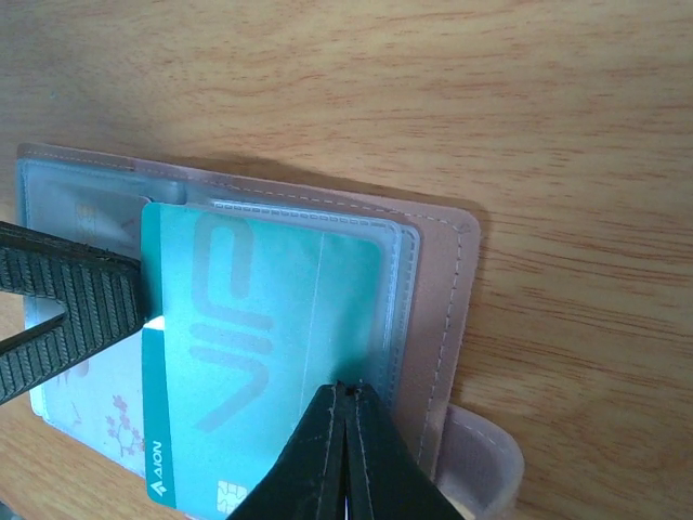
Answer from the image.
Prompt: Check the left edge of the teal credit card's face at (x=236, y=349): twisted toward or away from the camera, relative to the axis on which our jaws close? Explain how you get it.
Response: Normal (right, down, forward): [-0.32, 0.20, -0.93]
Line between the fingertips: [1.00, 0.00, 0.00]
Result: Away.

